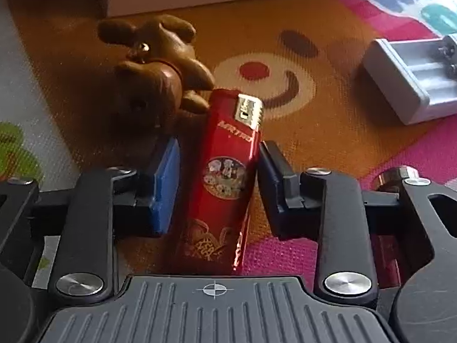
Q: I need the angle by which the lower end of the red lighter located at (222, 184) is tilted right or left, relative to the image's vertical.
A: Left by 9°.
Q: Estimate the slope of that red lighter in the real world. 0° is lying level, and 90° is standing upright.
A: 9°.
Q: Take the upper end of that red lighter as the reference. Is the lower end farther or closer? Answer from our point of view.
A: Closer.
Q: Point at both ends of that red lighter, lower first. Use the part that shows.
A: (207, 278) and (236, 90)
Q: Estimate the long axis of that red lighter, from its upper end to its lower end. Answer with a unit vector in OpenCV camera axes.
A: (-0.13, 0.88, -0.45)
